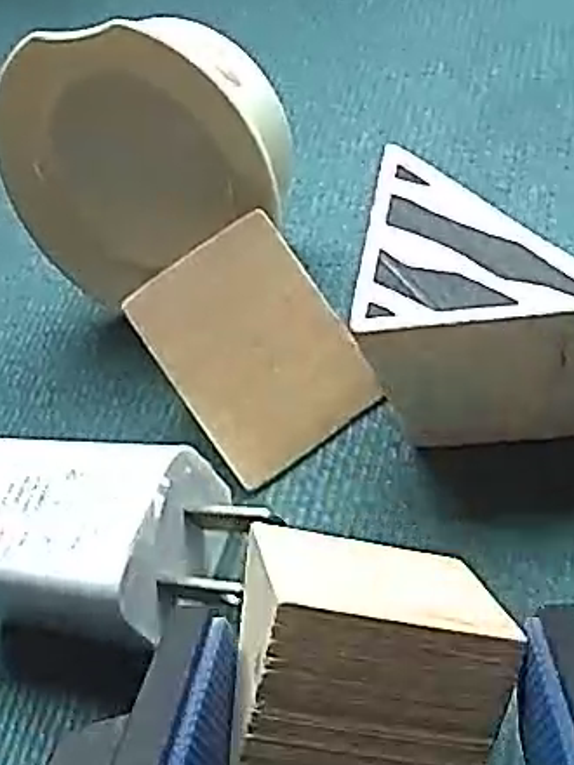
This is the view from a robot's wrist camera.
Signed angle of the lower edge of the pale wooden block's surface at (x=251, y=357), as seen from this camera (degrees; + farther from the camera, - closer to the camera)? -4
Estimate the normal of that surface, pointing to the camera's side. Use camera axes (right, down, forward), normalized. x=0.02, y=-0.04, z=-1.00
